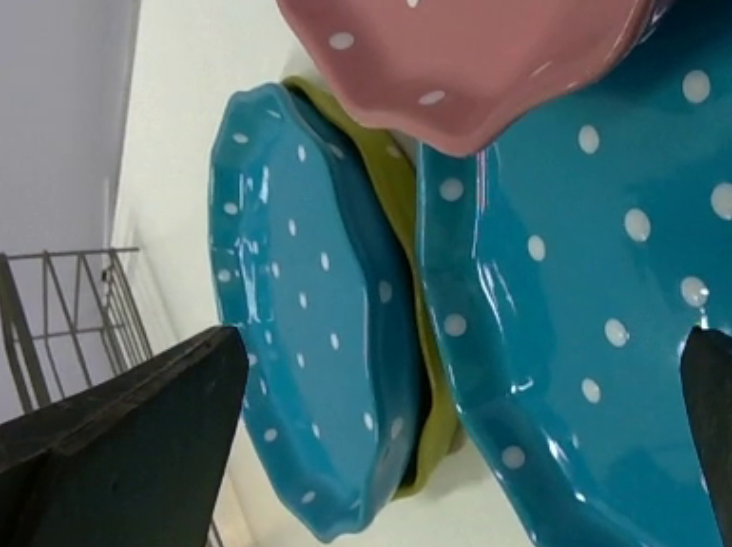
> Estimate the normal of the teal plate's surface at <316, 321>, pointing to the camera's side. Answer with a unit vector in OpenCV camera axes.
[-0.90, 0.17, -0.41]
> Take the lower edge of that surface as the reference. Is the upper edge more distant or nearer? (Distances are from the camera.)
nearer
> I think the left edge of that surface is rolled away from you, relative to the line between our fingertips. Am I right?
yep
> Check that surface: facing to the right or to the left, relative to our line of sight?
left
